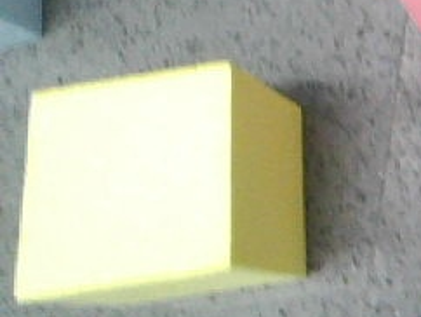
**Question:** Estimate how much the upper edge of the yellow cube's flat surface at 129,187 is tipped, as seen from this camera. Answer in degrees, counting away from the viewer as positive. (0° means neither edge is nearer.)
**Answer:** 11

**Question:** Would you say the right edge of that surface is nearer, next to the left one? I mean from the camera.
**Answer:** Yes.

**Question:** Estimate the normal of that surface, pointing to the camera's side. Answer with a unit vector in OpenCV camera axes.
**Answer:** [-0.41, -0.20, -0.89]

